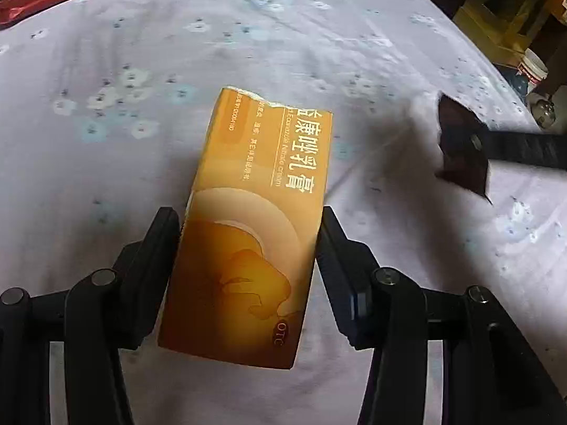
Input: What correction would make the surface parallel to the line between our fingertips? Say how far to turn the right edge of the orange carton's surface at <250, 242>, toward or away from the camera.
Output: Turn it 2 degrees toward the camera
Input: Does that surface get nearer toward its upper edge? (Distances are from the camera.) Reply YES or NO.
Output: NO
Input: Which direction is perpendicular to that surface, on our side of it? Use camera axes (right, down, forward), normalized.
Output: [0.16, -0.25, -0.96]
